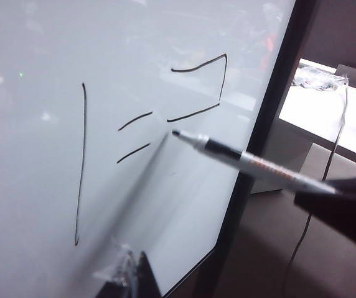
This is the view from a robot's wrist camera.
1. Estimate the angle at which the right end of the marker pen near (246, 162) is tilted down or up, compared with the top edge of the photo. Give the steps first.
Ends: right (336, 198); left (172, 132)
Result: 22° down.
